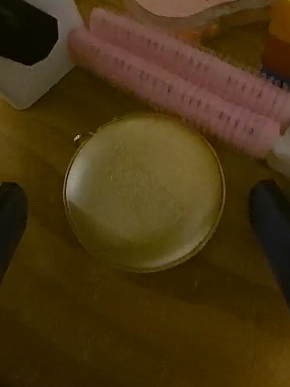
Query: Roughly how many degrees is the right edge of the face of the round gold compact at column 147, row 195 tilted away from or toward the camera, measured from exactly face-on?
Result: Toward the camera by 6°.
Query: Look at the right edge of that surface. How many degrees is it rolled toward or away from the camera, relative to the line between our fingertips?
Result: Toward the camera by 7°.
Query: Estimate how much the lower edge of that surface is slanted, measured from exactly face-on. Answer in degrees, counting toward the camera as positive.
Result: 3
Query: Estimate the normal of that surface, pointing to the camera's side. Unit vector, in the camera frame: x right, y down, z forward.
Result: x=-0.11, y=-0.07, z=-0.99
